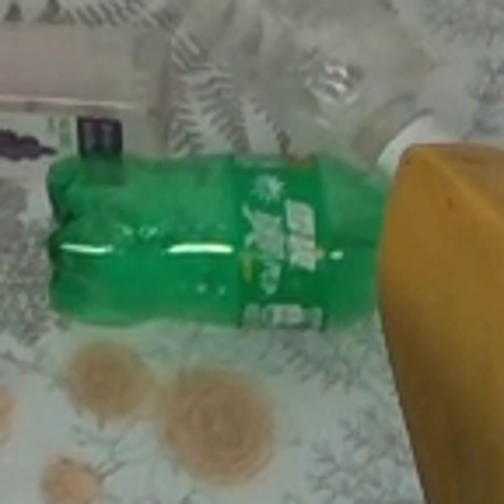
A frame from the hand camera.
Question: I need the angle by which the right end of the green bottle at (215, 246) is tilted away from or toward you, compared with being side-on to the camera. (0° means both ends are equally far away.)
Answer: 4° toward

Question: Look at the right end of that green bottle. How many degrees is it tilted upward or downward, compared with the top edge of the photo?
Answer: 0°

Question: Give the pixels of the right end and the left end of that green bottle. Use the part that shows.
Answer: (389, 245) and (49, 246)

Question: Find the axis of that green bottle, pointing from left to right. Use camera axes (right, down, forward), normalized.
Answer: [1.00, -0.04, -0.05]

